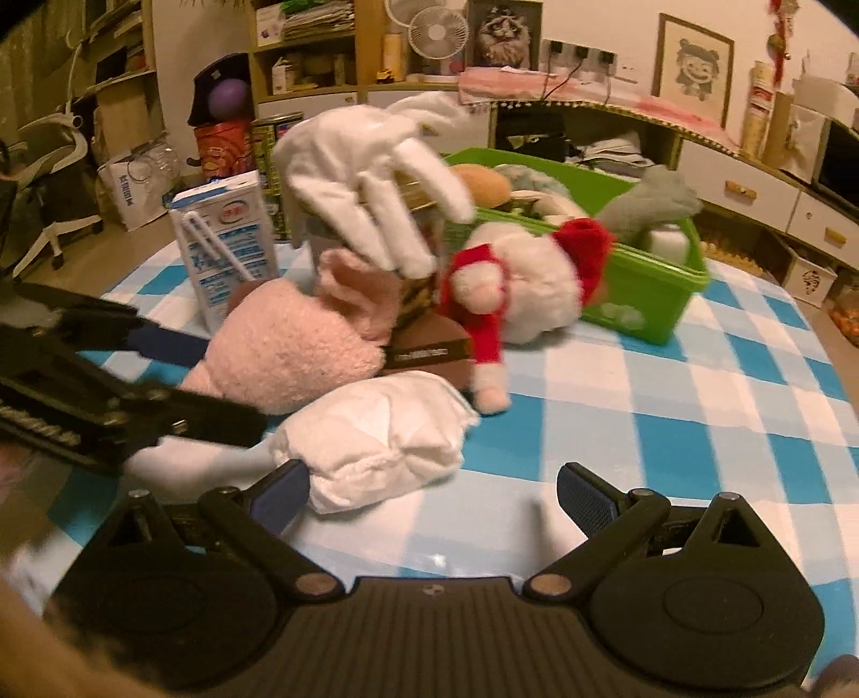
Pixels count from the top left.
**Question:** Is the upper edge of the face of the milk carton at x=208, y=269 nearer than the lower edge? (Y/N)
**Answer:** Y

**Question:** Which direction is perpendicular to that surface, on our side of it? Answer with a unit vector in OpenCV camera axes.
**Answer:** (0.42, 0.58, -0.69)

